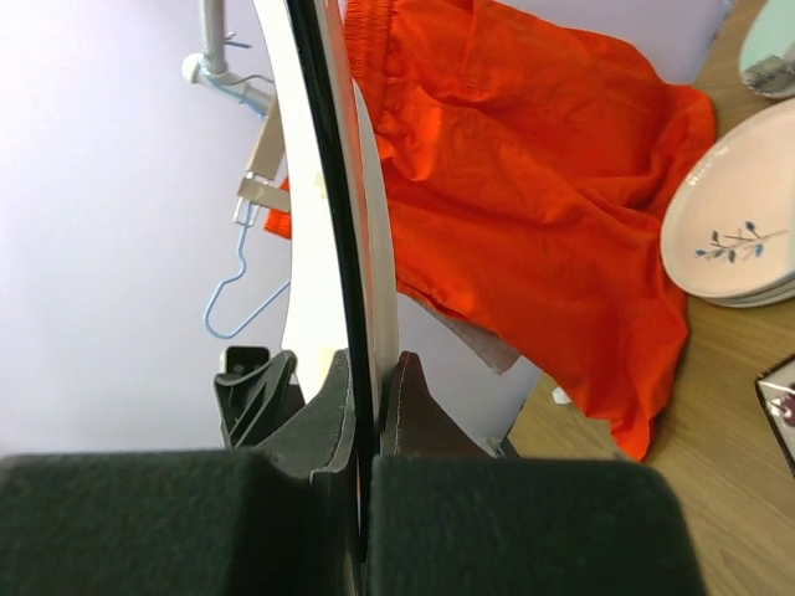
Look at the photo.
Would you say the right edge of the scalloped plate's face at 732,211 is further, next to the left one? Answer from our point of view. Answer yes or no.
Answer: No
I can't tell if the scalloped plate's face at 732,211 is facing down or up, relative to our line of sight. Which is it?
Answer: Up
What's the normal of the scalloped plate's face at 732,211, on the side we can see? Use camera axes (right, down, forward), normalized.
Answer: [-0.89, -0.38, -0.25]
